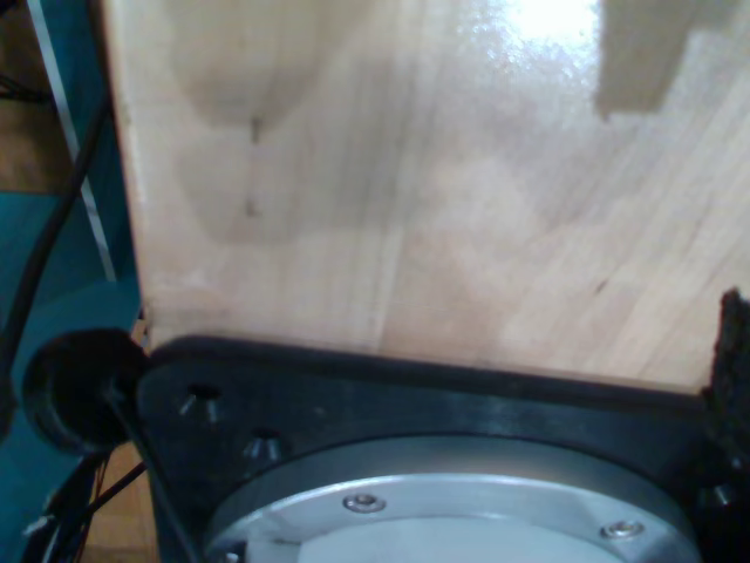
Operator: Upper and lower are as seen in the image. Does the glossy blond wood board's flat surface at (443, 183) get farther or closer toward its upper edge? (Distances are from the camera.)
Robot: Closer.
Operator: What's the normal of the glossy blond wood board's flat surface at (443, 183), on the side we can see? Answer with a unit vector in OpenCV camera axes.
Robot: [-0.03, 0.68, -0.73]
